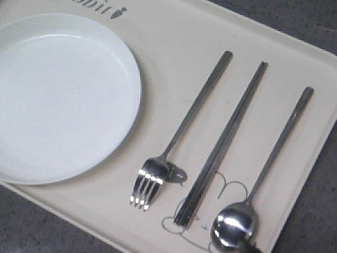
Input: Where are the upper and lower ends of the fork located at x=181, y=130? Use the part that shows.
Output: x=230, y=51 and x=133, y=206
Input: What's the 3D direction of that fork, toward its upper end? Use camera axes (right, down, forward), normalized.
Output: [0.50, -0.77, 0.40]
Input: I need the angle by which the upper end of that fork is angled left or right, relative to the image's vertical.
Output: 32 degrees right.
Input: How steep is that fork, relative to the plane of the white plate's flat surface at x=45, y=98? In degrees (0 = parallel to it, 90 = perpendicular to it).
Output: 5 degrees.
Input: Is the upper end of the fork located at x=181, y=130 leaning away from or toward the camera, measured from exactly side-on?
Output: Away from the camera.
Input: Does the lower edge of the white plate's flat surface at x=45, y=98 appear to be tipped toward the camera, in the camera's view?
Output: Yes.
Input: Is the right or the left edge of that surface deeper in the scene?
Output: The left edge.
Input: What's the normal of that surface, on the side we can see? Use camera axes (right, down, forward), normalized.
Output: [-0.10, -0.42, -0.90]
